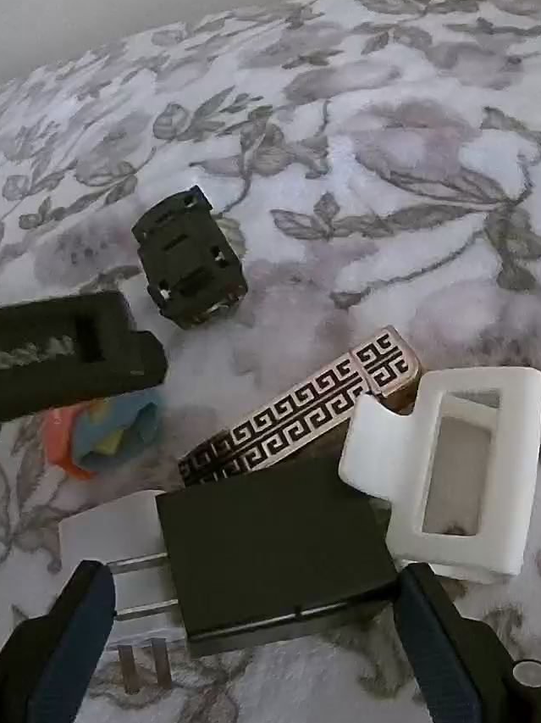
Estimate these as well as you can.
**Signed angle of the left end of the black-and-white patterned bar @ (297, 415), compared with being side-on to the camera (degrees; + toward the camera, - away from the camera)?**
-5

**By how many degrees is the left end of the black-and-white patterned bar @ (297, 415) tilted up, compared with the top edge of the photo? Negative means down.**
-31

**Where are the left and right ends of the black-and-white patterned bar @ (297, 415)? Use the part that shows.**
(183, 483) and (411, 347)

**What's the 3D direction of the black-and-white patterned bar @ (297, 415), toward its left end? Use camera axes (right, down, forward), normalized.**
x=-0.85, y=0.53, z=0.07

